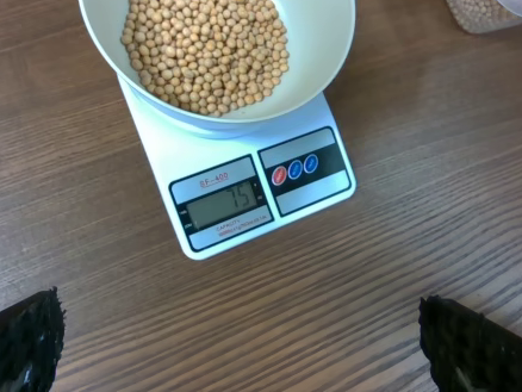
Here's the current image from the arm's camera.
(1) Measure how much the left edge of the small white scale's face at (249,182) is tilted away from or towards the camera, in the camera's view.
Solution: 14 degrees towards.
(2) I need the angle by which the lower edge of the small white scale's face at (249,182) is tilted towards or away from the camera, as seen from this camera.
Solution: 2 degrees towards.
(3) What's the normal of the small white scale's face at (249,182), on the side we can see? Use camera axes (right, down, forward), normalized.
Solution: x=0.27, y=0.01, z=-0.96
